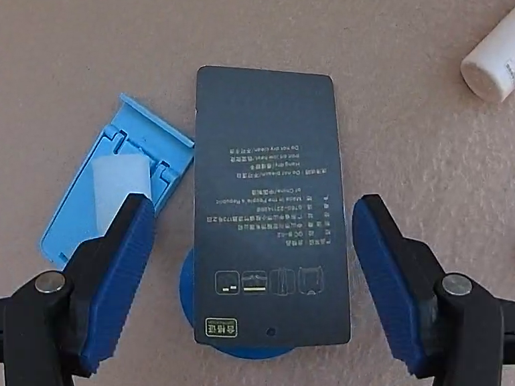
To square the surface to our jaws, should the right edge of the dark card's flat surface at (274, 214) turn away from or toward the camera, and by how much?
turn it away from the camera by 8°

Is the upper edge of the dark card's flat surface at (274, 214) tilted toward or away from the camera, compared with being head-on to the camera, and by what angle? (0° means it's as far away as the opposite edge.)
away from the camera by 8°

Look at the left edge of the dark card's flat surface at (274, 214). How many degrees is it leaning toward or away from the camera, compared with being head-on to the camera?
away from the camera by 5°

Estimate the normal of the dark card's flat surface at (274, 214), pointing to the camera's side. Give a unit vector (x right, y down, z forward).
[-0.13, -0.19, -0.97]

